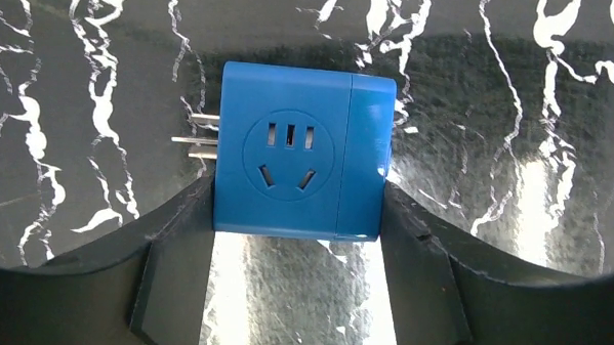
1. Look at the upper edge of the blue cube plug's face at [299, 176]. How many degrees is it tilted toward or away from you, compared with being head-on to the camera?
7 deg toward me
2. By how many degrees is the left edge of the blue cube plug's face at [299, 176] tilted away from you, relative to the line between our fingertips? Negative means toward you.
-2
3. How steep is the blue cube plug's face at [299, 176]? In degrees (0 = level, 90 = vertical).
5 deg
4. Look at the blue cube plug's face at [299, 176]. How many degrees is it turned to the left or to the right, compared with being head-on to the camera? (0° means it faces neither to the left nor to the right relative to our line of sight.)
1 deg to the right
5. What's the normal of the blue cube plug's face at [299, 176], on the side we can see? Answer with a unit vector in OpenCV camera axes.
x=0.04, y=0.11, z=-0.99
